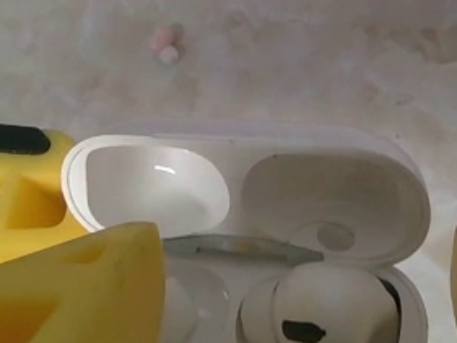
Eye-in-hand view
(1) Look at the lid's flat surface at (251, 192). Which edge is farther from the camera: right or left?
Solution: Left
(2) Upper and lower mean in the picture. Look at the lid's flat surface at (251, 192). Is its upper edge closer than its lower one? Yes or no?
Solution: Yes
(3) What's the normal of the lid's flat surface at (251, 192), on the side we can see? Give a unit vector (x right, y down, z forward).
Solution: [-0.30, 0.54, -0.78]
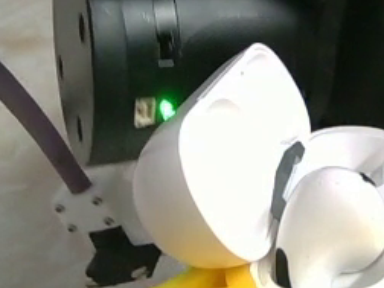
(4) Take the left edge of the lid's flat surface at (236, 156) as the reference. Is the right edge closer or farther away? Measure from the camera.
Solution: Farther away
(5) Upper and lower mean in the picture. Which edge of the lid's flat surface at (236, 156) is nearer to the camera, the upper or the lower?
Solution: Lower
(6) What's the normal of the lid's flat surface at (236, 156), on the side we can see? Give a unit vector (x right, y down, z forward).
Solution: [0.77, -0.42, -0.49]
